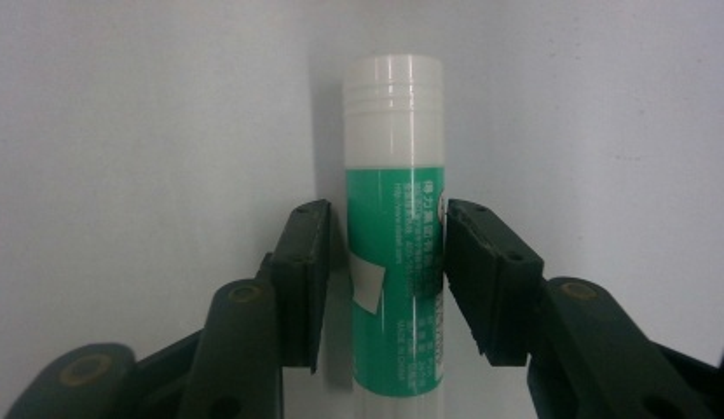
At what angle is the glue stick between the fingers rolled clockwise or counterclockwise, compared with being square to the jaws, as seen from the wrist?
3 deg counterclockwise

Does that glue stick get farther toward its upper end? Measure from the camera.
no

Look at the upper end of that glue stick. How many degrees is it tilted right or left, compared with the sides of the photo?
2 deg left

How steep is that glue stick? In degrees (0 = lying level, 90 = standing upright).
2 deg

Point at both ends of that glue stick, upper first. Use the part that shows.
[388, 56] and [401, 418]

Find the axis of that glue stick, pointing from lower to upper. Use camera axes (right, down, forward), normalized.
x=-0.04, y=-1.00, z=-0.09

